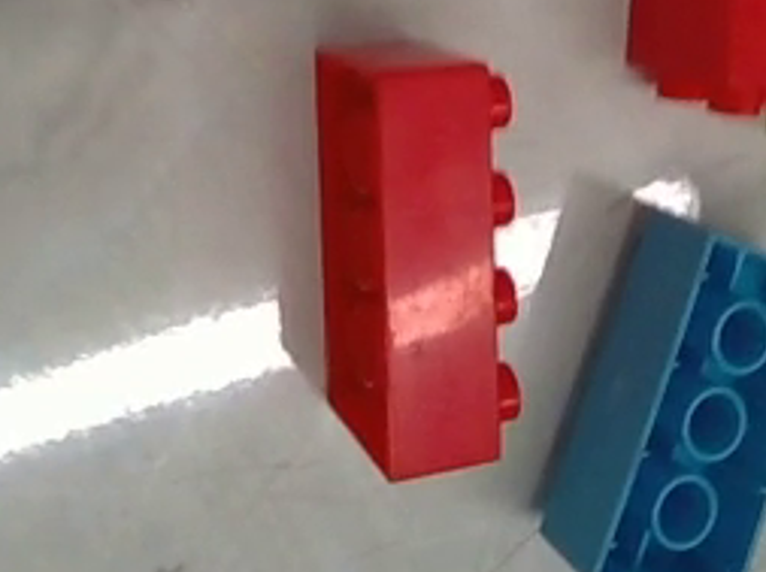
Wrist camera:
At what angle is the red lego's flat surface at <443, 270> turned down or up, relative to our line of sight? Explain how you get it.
Normal (right, down, forward): (0.34, 0.28, -0.90)
Result: Down by 17 degrees.
